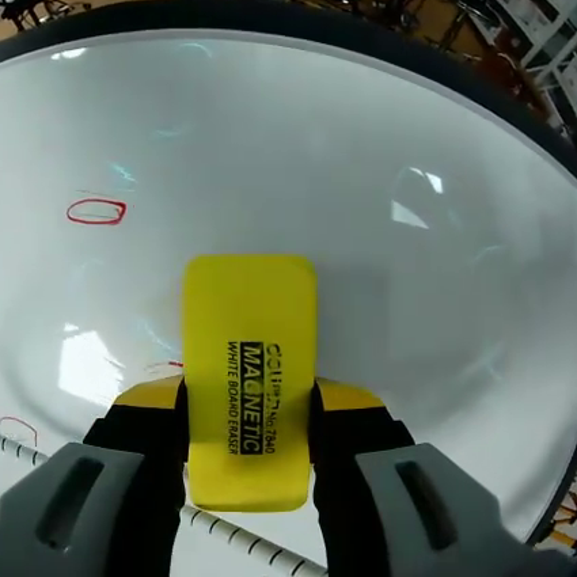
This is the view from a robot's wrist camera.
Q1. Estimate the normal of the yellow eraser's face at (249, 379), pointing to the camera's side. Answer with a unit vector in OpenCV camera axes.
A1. [0.15, -0.12, -0.98]

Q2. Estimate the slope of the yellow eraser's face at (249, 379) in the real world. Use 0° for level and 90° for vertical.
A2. 1 degree

